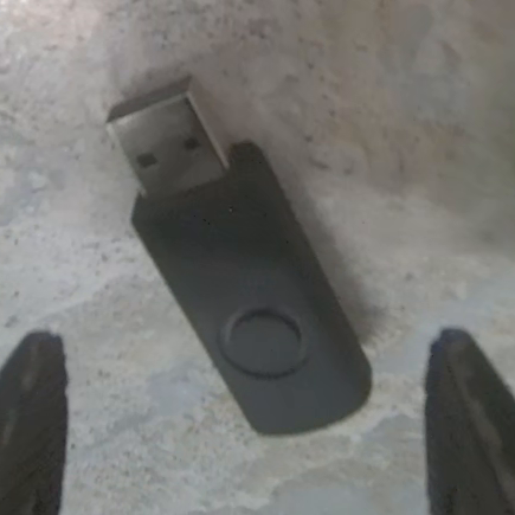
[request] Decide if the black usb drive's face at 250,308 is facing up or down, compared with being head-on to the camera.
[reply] down
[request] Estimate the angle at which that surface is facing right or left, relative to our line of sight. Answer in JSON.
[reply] {"direction": "left", "degrees": 4}
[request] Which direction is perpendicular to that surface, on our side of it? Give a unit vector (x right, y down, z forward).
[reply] x=-0.05, y=0.69, z=-0.72
